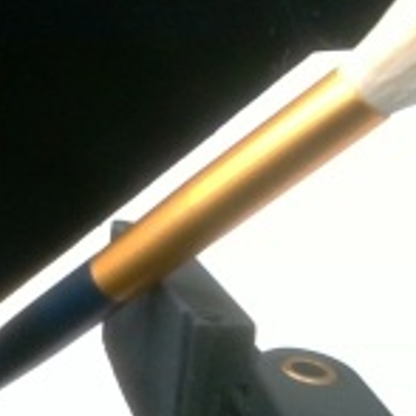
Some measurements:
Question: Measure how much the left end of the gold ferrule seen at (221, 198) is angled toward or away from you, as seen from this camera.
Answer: away by 19 deg

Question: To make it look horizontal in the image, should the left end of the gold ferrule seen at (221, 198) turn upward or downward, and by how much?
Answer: turn it up by 38 deg

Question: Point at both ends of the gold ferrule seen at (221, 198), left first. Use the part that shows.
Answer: (101, 291) and (361, 91)

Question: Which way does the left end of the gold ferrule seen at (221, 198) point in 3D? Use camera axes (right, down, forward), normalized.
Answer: (-0.73, 0.60, 0.34)

